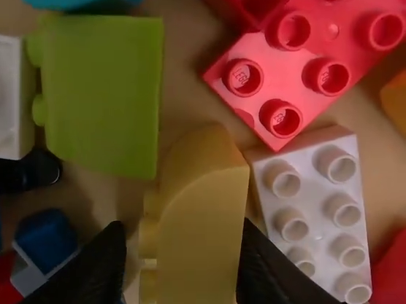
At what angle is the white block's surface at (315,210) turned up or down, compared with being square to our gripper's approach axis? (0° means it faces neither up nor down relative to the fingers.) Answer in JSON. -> {"direction": "up", "degrees": 9}
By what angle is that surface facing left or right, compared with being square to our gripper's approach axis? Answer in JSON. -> {"direction": "right", "degrees": 2}
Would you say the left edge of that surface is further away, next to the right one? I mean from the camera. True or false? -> false
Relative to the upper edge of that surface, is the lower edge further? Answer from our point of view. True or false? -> true
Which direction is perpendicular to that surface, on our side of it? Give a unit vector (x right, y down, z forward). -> x=0.11, y=0.36, z=-0.93
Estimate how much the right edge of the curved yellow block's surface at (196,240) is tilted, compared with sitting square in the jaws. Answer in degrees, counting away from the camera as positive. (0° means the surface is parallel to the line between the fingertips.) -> -1
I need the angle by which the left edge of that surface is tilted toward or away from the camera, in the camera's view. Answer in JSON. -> {"direction": "toward", "degrees": 3}
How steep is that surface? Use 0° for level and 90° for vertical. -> 4 degrees
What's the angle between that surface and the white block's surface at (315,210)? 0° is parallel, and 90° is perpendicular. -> 3 degrees
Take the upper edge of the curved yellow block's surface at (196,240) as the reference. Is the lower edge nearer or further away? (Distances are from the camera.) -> further away
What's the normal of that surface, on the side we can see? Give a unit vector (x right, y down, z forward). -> x=0.06, y=0.37, z=-0.93
